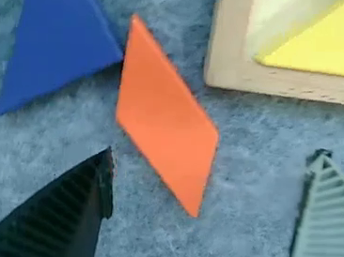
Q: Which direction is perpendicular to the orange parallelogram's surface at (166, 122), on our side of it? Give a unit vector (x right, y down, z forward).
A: (0.04, 0.35, -0.94)
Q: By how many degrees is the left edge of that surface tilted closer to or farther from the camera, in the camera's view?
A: 2 deg closer
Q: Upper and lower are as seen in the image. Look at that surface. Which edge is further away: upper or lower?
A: lower
